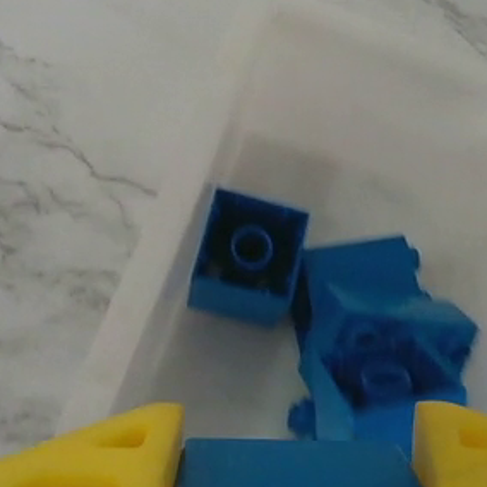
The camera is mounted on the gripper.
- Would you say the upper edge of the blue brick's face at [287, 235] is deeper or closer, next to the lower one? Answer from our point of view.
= deeper
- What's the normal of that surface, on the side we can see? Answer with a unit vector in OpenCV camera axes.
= (0.11, -0.24, -0.96)
